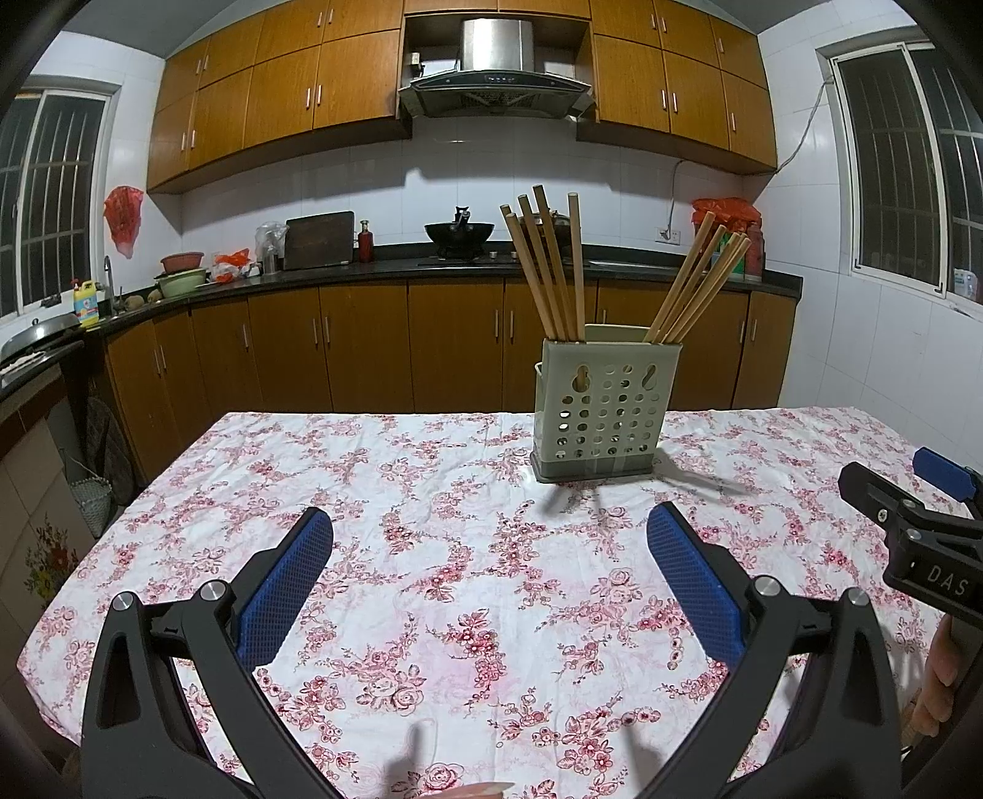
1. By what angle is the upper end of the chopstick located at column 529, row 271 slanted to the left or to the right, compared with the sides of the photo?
19 degrees to the left
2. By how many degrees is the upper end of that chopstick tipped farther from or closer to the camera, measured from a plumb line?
23 degrees closer to the camera
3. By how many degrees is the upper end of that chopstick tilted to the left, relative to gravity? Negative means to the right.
19
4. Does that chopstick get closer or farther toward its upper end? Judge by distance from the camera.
closer
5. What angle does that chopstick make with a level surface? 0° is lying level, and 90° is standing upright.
61 degrees
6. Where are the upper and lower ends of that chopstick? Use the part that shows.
column 505, row 204 and column 552, row 340
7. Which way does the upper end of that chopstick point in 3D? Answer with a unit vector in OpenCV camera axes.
[-0.34, -0.67, -0.66]
